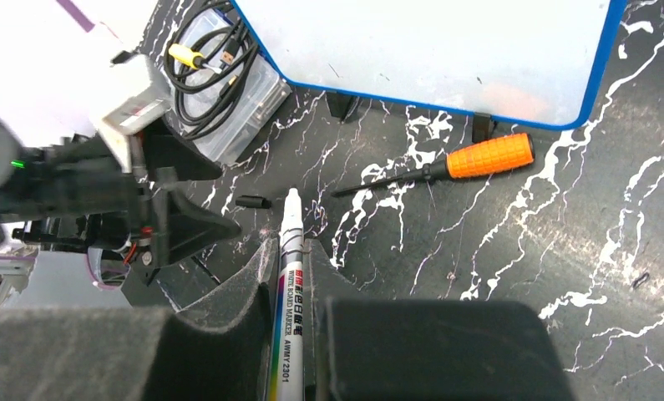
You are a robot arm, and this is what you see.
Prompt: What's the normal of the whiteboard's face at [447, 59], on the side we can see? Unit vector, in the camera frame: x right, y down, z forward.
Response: x=-0.49, y=0.84, z=-0.25

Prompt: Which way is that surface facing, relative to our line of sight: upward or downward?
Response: Down

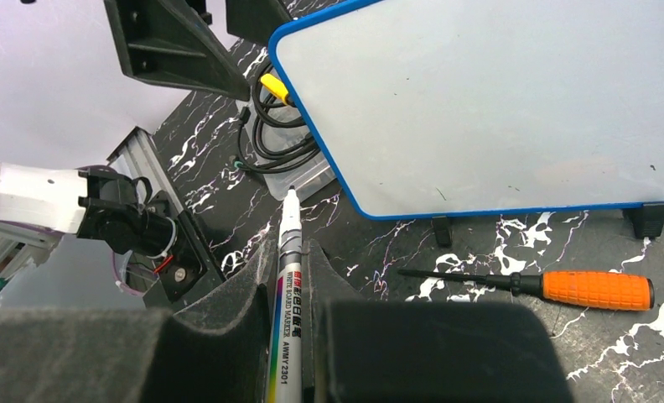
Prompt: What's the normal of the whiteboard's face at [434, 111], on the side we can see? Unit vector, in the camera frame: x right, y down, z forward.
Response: x=-0.22, y=0.77, z=-0.60

